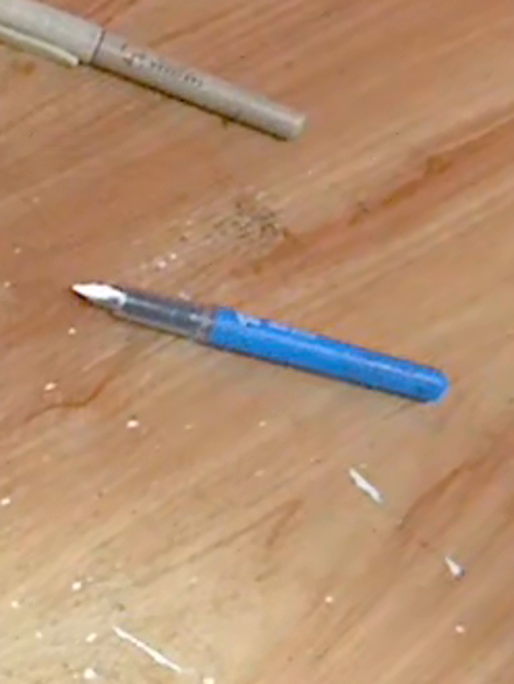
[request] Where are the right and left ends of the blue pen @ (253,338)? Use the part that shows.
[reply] (448,389) and (74,290)
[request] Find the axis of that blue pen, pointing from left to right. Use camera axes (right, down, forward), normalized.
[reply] (0.91, 0.27, 0.31)
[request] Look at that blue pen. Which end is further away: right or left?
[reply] right
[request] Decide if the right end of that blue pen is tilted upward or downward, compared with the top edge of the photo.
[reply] down
